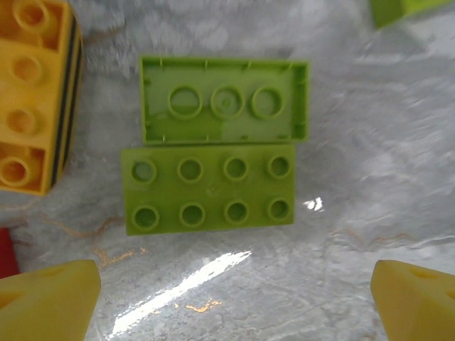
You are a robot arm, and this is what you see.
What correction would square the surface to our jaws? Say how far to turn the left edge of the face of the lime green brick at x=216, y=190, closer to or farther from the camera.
turn it 9° farther from the camera

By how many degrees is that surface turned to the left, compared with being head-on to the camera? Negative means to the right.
-5

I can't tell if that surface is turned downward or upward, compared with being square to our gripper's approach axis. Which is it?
up

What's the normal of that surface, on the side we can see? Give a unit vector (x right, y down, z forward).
x=0.13, y=0.06, z=-0.99

